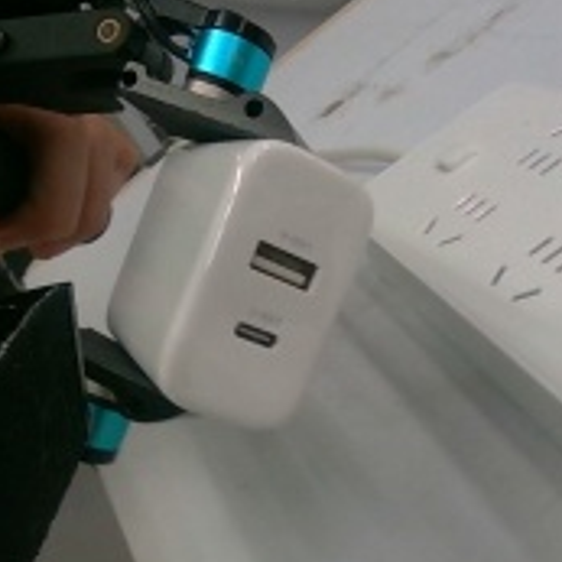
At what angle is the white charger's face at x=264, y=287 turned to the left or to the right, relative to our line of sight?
15 deg right
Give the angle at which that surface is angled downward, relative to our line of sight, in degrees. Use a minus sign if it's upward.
7
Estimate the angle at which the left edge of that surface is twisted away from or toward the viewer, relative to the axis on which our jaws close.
16 deg toward
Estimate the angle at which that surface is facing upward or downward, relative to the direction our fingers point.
5 deg up
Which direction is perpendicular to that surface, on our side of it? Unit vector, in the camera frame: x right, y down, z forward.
x=0.28, y=0.11, z=-0.95
